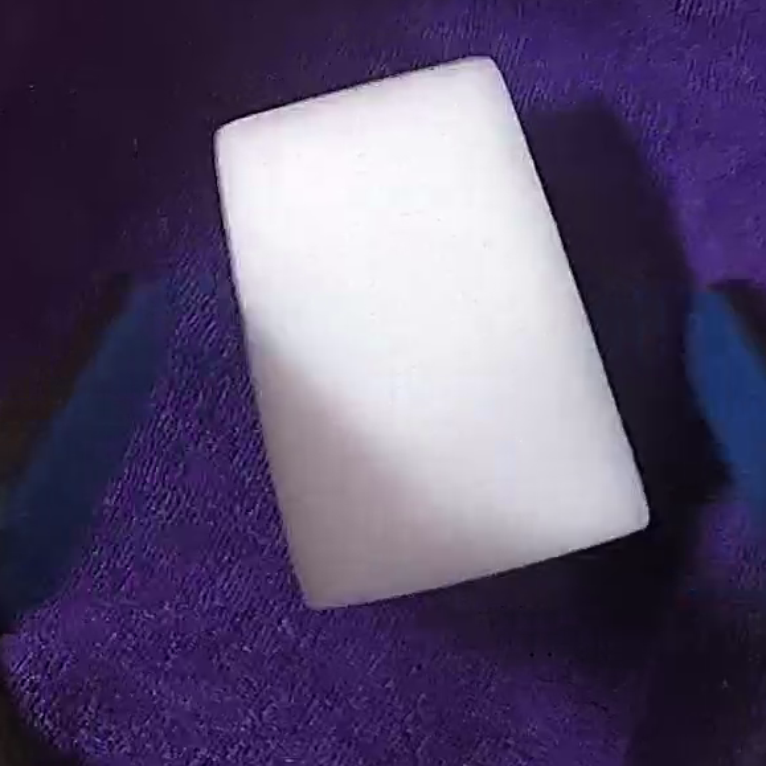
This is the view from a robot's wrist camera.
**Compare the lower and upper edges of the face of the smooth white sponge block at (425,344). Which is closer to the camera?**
lower

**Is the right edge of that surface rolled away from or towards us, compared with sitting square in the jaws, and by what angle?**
0 deg

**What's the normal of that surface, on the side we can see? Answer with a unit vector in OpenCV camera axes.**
x=-0.05, y=-0.18, z=-0.98

